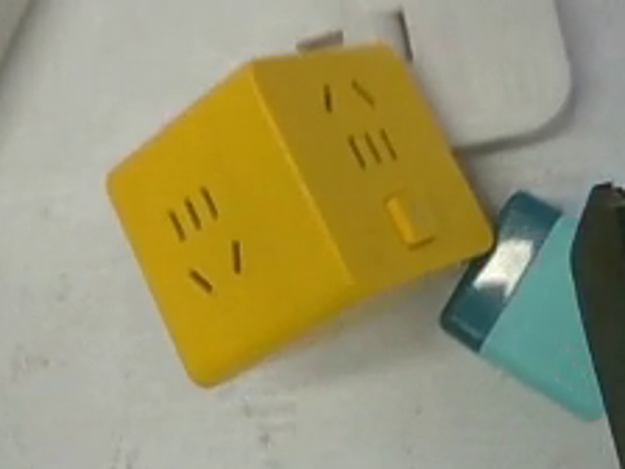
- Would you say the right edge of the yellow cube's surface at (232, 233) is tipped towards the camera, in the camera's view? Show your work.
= Normal (right, down, forward): (-0.60, 0.17, -0.78)
Result: Yes
